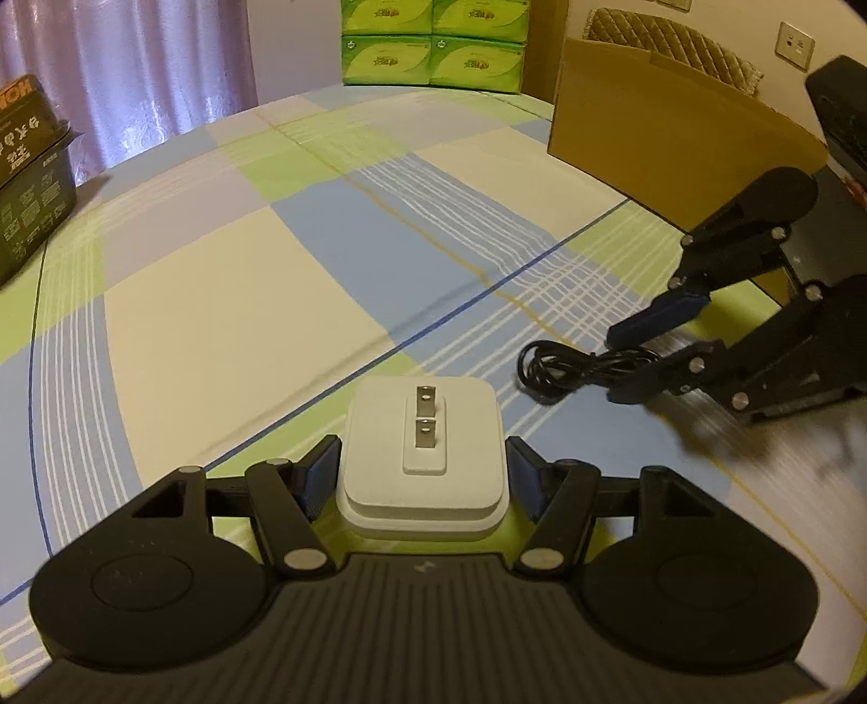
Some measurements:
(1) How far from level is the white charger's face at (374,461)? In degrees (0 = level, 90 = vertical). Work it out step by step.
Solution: Normal (right, down, forward): [0.04, -0.61, -0.79]
Up: [0.06, -0.61, -0.79]
Result: 1°.
